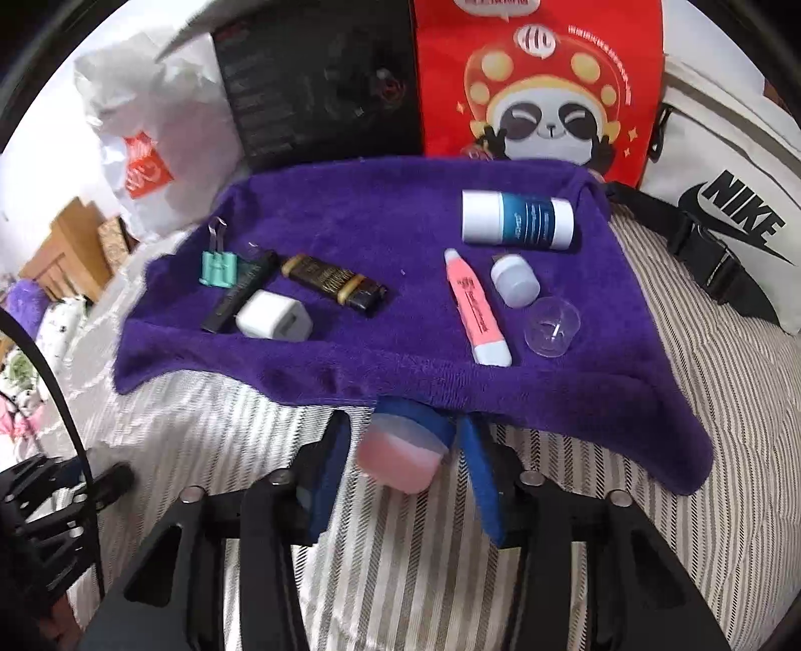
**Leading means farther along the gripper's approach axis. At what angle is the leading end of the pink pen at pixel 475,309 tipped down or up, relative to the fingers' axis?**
38 degrees up

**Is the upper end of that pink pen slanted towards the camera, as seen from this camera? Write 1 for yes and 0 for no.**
0

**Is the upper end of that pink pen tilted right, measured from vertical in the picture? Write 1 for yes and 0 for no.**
0

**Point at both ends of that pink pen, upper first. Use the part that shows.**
450,248 and 497,370

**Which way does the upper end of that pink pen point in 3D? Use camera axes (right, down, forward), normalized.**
x=-0.14, y=-0.76, z=0.63

